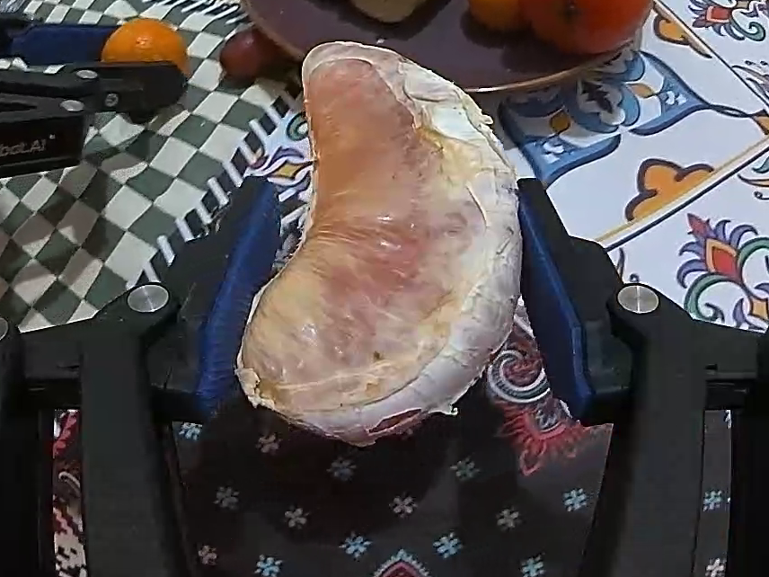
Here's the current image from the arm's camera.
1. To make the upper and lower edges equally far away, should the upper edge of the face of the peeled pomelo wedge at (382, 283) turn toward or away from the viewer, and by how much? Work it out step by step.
Normal (right, down, forward): x=-0.10, y=-0.43, z=-0.90
Result: turn it toward the viewer by 26°
